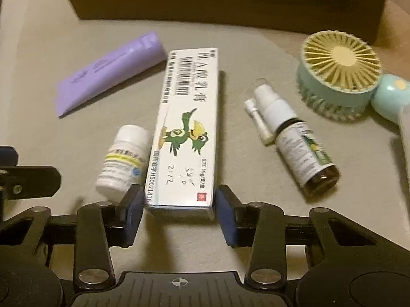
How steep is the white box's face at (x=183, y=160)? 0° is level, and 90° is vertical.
1 degree
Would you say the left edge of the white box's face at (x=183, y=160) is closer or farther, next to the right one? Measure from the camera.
Farther
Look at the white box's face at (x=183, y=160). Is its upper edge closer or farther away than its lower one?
Farther away
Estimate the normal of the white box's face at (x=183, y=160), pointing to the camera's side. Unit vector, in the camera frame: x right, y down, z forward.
x=-0.12, y=-0.49, z=-0.87
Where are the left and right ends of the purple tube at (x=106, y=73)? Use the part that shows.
(x=52, y=106) and (x=161, y=42)
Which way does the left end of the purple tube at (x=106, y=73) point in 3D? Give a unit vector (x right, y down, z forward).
x=-0.89, y=0.44, z=0.09
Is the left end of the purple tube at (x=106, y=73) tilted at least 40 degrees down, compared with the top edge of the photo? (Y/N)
N
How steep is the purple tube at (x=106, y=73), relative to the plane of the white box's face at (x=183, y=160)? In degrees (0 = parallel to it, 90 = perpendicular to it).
11 degrees
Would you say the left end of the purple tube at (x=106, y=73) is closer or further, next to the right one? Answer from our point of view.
Further
